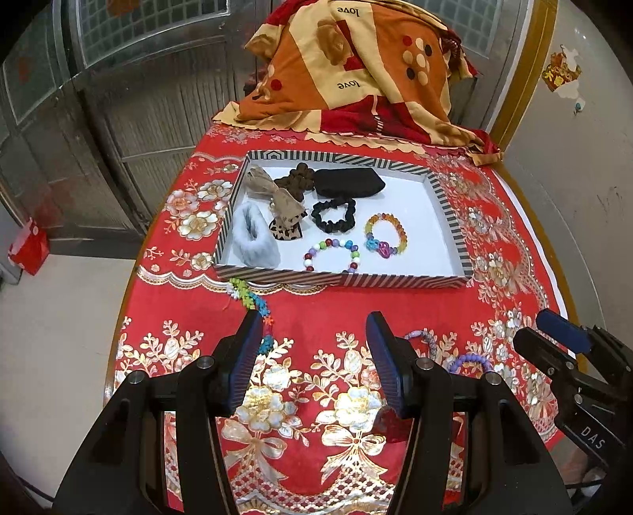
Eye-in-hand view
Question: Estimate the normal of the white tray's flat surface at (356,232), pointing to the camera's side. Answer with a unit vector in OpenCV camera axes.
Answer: x=0.08, y=-0.53, z=-0.84

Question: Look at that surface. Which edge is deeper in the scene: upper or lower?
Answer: Upper

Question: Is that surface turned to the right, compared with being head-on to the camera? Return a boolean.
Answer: True

